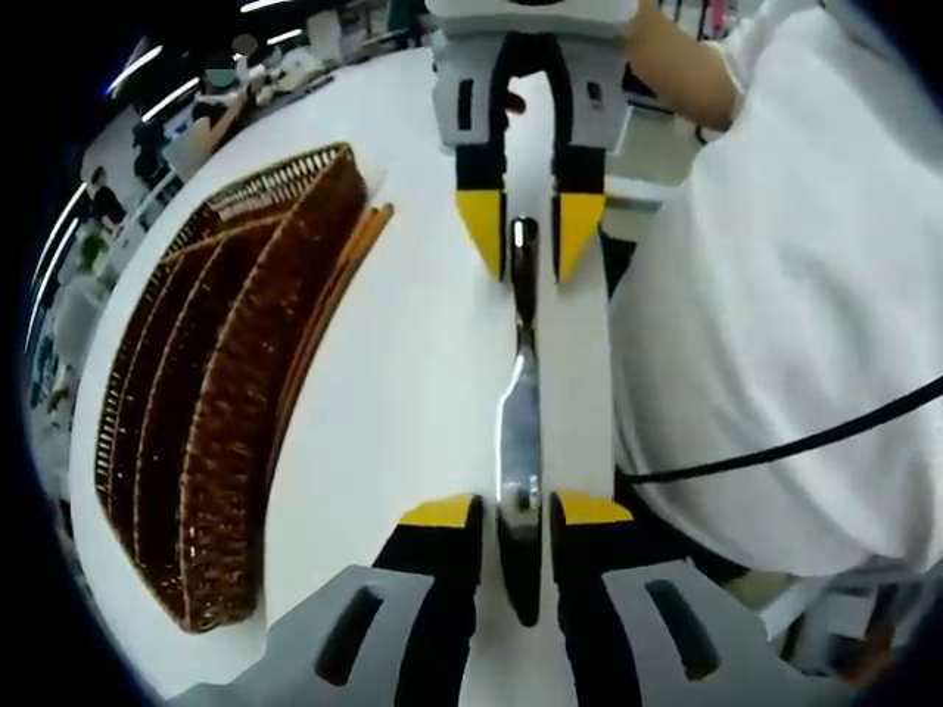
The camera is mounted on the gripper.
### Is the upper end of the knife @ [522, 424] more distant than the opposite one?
yes

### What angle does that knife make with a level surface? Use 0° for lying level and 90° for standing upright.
1 degree

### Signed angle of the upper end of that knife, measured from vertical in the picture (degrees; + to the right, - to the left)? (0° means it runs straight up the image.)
1

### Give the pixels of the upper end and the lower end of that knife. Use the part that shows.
[521, 218] and [515, 626]

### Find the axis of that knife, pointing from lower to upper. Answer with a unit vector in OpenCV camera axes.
[0.07, -0.90, 0.44]

